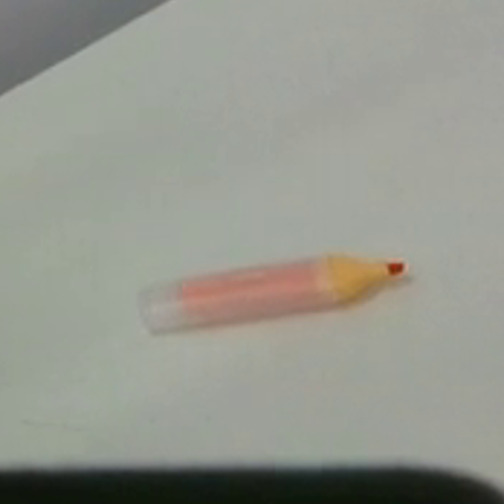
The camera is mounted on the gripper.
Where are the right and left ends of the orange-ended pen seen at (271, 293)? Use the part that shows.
(410, 269) and (143, 314)

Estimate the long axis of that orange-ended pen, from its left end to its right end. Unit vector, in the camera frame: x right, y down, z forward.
[0.97, -0.22, -0.10]

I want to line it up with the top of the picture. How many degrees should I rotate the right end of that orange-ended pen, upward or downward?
Turn it 10° downward.

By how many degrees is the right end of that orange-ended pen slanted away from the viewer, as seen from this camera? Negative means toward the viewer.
-6

